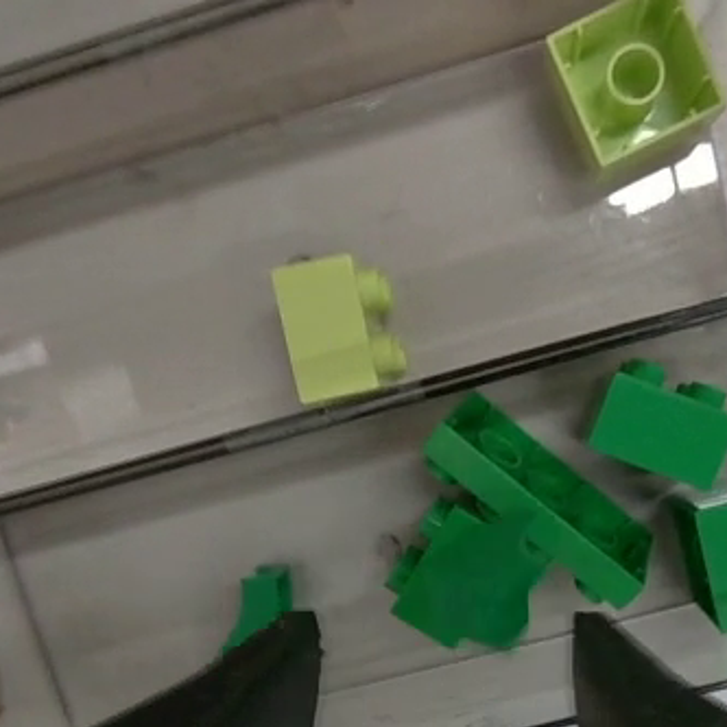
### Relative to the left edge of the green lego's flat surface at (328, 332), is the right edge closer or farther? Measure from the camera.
Closer.

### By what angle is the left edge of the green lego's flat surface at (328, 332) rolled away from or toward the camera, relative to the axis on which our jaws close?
Away from the camera by 2 deg.

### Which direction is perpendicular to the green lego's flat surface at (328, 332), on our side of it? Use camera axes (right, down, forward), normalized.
x=-0.15, y=-0.04, z=-0.99

